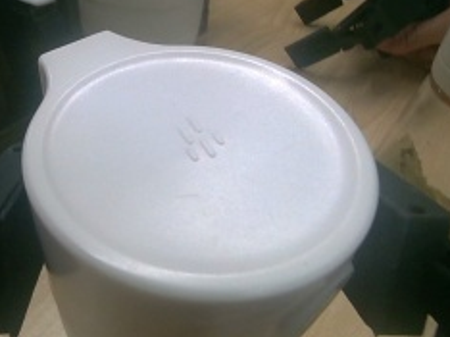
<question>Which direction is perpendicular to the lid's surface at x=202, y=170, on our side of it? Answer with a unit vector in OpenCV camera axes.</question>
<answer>(0.15, -0.64, -0.75)</answer>
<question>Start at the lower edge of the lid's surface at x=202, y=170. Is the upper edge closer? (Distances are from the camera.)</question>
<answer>no</answer>
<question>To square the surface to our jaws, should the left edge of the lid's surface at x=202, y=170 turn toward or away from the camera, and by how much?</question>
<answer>turn it away from the camera by 1°</answer>
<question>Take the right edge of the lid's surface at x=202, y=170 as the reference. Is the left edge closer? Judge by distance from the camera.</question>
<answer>yes</answer>
